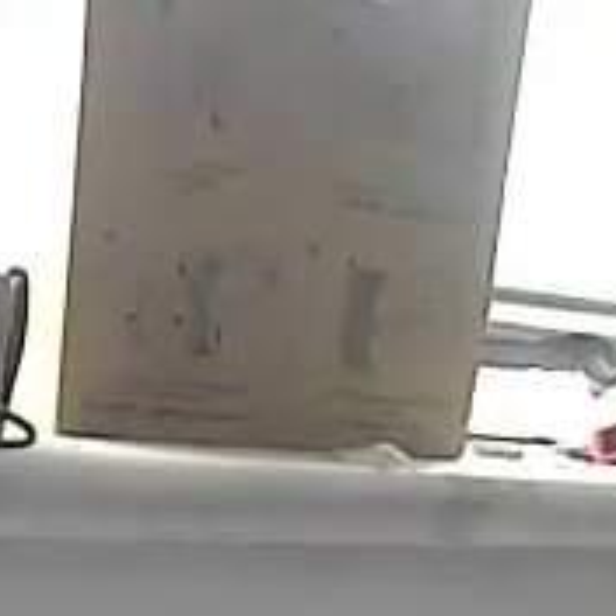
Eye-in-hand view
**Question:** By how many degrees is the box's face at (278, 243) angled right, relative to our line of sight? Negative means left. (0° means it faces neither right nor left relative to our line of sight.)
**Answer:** 31

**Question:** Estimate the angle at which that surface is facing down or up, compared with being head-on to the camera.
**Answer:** 0 degrees.

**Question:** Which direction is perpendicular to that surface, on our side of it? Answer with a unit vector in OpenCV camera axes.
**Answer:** (0.53, 0.03, -0.85)

